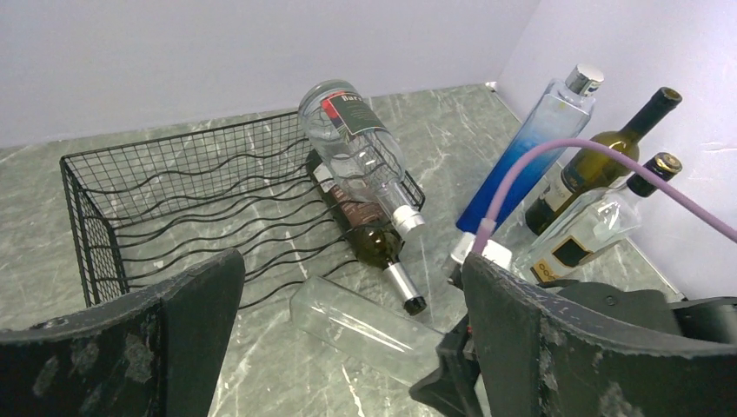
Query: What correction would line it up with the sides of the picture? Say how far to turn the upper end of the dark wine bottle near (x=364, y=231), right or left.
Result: Turn it right by 39 degrees
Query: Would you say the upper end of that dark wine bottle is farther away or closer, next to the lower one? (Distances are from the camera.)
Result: Farther away
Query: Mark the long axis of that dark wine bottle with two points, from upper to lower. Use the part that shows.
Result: (x=304, y=156) and (x=426, y=307)
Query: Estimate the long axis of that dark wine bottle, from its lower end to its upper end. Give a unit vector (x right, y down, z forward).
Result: (-0.61, -0.74, 0.30)
